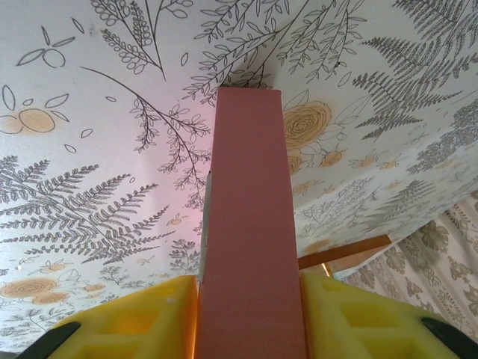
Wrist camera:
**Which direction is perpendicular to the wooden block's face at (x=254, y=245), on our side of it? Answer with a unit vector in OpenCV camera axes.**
[0.11, -0.56, -0.82]

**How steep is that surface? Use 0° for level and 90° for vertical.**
90°.

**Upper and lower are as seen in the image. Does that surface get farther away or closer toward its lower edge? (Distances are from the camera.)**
Closer.

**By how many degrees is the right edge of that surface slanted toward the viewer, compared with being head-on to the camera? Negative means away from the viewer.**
-9

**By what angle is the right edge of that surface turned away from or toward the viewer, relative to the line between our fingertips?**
8° away from the viewer.

